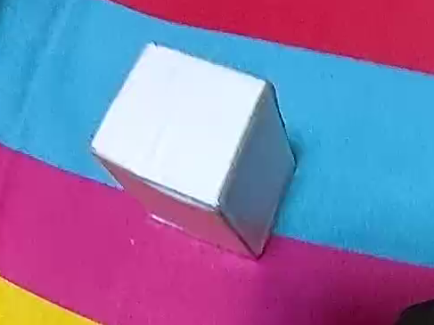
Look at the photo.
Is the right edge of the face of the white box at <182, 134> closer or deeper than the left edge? closer
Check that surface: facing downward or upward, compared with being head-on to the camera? up
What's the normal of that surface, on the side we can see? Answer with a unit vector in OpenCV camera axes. (-0.27, -0.38, -0.88)
